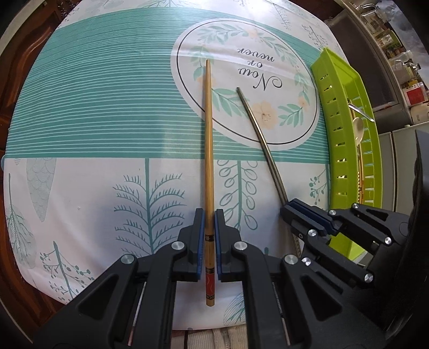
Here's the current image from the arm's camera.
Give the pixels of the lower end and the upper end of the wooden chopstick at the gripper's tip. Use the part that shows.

(210, 306) and (208, 59)

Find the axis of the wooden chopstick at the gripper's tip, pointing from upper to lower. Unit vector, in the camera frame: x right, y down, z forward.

x=0.02, y=0.99, z=-0.11

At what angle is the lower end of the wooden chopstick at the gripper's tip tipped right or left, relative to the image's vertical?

right by 1 degree

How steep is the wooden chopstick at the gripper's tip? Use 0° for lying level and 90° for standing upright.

4 degrees

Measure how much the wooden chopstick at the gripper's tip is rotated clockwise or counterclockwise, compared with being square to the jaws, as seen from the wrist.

counterclockwise by 1 degree

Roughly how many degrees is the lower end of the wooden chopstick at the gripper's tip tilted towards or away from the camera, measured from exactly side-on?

towards by 6 degrees

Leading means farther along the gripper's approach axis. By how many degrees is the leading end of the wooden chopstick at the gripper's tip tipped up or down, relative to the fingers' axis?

up by 66 degrees

